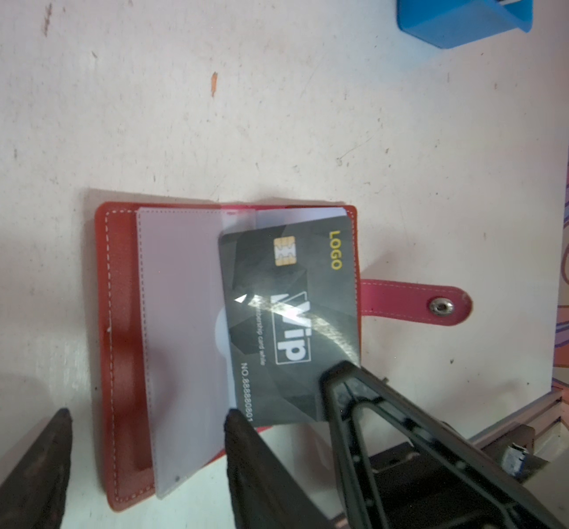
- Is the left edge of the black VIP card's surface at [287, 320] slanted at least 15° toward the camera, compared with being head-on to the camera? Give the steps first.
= Normal (right, down, forward): x=0.50, y=0.13, z=-0.85
Result: yes
